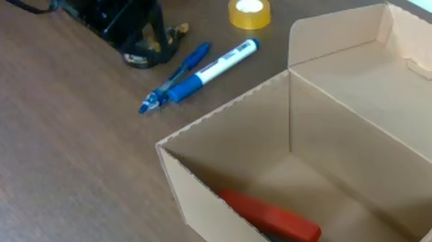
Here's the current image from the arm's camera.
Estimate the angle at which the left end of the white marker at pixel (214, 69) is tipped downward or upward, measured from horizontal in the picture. Down by 33°.
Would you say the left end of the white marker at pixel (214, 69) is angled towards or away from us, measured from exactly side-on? Towards.
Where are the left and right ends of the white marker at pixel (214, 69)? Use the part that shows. (170, 98) and (257, 41)
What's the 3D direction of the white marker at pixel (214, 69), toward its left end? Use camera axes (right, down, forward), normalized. x=-0.70, y=0.54, z=-0.46
